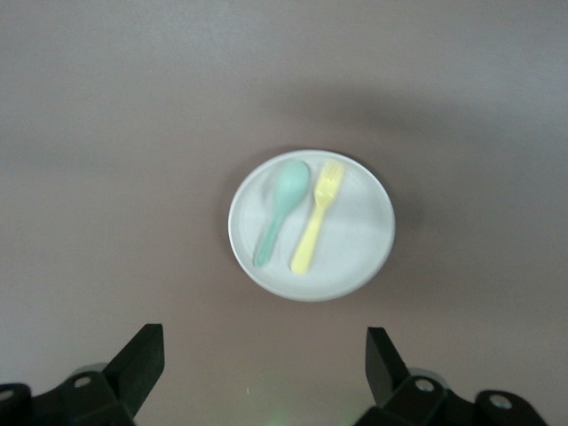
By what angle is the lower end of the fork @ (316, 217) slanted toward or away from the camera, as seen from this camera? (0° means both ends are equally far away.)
Away by 23 deg
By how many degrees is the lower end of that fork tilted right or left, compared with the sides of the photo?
Left by 19 deg
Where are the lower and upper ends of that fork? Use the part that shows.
(297, 274) and (336, 161)
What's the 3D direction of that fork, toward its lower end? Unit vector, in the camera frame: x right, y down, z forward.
x=-0.26, y=0.88, z=0.40
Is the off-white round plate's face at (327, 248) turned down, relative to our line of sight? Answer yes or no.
Yes
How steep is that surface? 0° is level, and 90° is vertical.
1 deg
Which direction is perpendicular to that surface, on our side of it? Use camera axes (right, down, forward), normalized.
x=-0.04, y=0.39, z=-0.92
